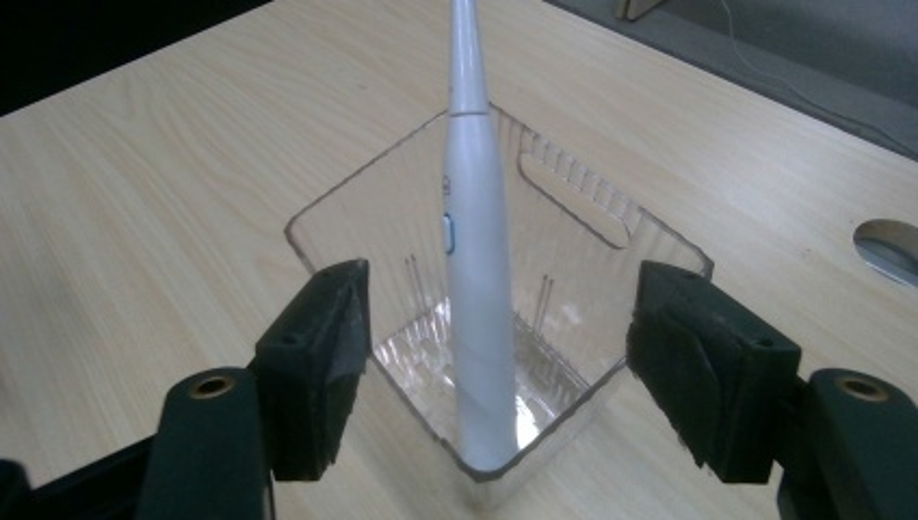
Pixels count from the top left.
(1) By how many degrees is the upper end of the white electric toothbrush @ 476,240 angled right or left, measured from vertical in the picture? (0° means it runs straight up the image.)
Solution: 4 deg left
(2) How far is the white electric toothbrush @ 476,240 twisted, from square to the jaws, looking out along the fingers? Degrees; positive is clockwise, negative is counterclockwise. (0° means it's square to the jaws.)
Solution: -4
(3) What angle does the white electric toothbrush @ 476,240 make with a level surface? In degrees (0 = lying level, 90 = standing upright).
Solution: 44 deg
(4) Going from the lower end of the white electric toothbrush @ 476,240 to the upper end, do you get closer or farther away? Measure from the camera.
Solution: Closer
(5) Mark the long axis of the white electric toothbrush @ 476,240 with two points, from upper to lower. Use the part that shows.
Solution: 461,0 and 491,471
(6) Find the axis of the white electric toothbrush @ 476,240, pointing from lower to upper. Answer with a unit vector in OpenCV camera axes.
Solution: (-0.07, -0.99, -0.15)
